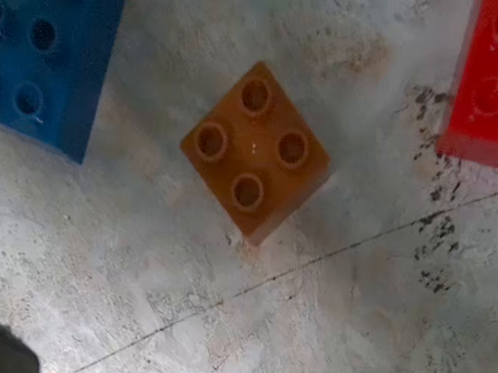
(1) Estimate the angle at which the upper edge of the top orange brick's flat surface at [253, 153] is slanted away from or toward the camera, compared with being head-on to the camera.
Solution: 13° away.
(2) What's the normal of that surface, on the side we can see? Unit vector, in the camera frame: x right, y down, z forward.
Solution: (-0.08, -0.18, -0.98)
